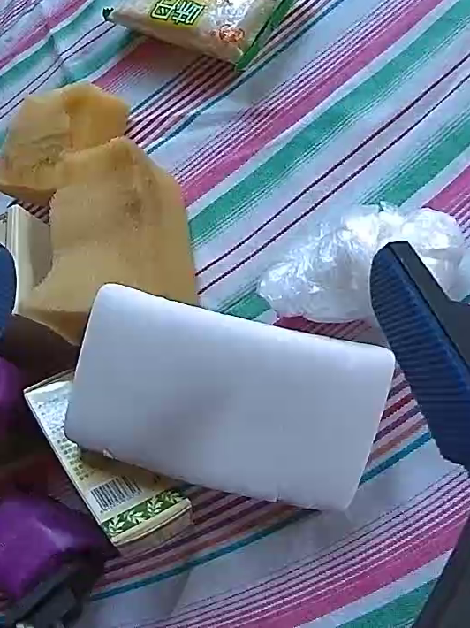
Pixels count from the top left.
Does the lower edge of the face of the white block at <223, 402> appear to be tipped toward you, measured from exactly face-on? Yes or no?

no

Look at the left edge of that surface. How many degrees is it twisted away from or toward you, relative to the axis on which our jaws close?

away by 10°

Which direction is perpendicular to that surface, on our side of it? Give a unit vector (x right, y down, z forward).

x=-0.10, y=0.10, z=-0.99

